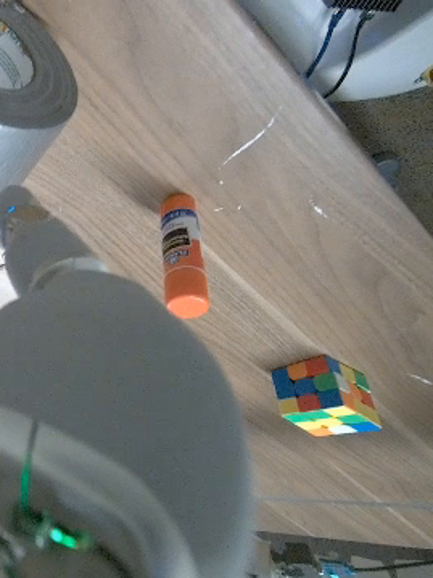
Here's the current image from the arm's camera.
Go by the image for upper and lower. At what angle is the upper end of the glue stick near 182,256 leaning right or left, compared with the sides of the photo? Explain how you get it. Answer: Ends: upper 176,193; lower 187,318
Result: 5 degrees left
